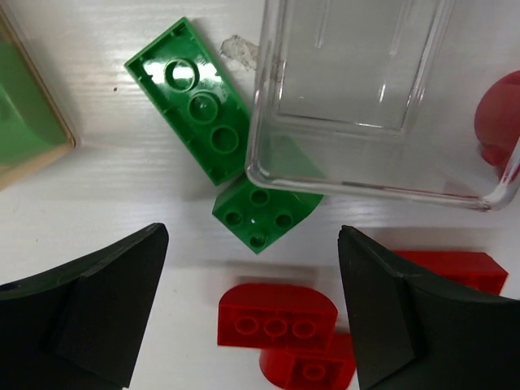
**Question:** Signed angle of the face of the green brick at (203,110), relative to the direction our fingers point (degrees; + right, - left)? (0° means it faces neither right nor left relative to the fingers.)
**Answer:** 1

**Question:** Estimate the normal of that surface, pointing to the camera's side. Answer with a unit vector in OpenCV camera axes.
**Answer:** [0.01, 0.38, -0.92]

